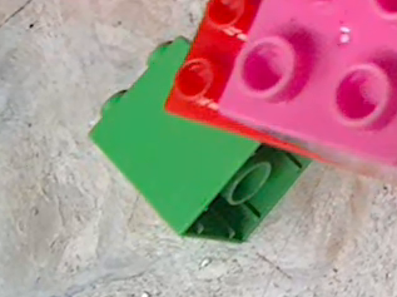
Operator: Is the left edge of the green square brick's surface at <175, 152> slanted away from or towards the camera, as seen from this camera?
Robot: Away.
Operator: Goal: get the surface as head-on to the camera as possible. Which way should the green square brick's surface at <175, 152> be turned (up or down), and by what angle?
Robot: Turn it 13° down.
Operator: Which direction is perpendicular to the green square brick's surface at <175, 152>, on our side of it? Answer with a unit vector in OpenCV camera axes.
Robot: (-0.44, -0.20, -0.88)
